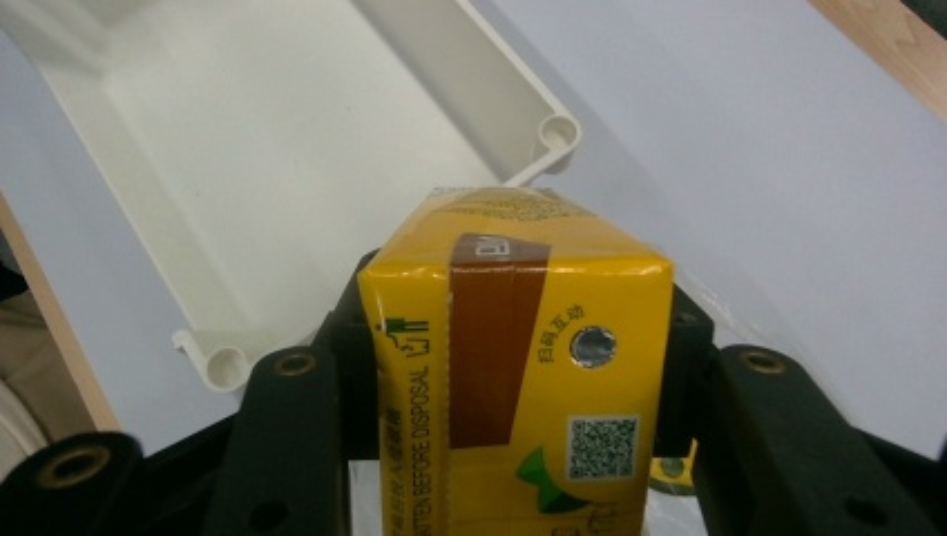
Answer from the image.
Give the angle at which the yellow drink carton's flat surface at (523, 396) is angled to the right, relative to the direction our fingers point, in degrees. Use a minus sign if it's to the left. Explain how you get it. Normal (right, down, forward): [0.00, 0.22, -0.97]
Fingers: [-0.01, -0.31, 0.95]
Result: 0
